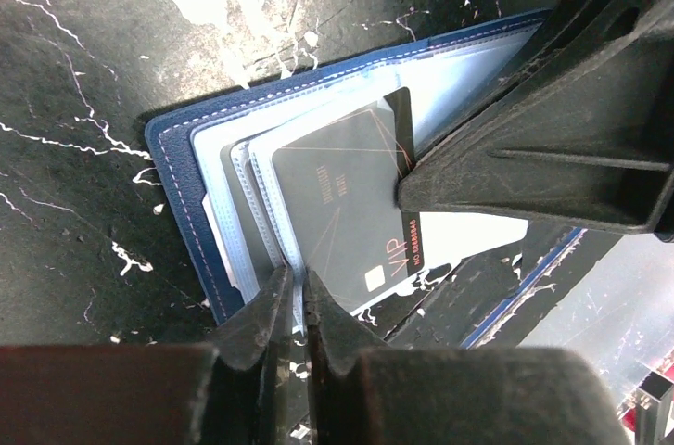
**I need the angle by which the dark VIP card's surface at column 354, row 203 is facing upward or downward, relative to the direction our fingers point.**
Upward by 25°.

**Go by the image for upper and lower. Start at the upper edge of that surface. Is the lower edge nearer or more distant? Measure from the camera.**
More distant.

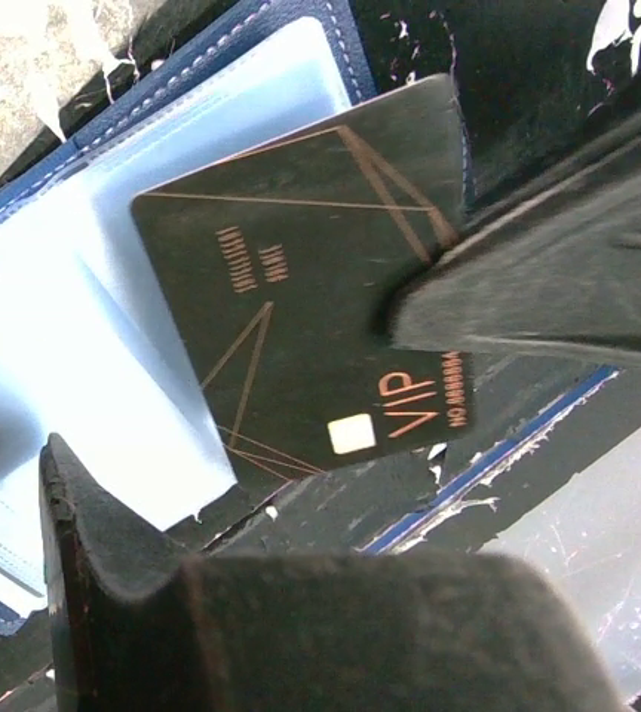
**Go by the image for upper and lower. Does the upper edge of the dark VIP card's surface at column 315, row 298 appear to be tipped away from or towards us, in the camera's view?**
Towards us.

